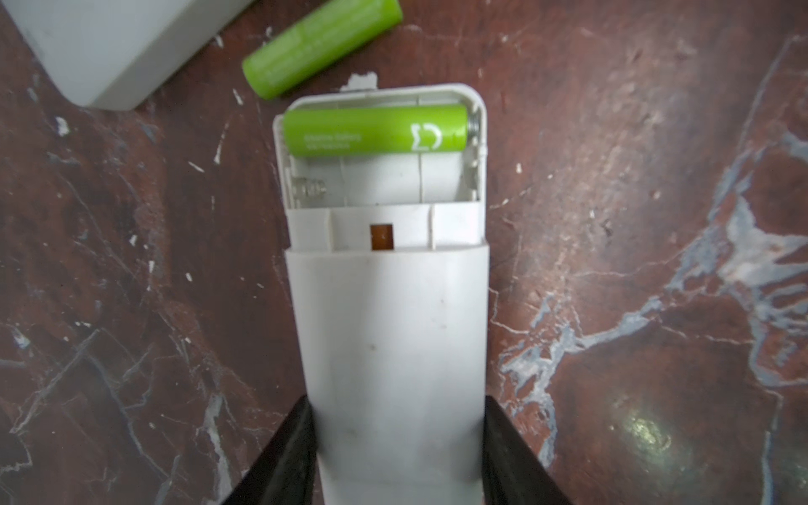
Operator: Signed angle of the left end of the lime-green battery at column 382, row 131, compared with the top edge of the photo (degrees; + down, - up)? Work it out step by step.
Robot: Ends: left column 283, row 134; right column 477, row 128
Result: 2
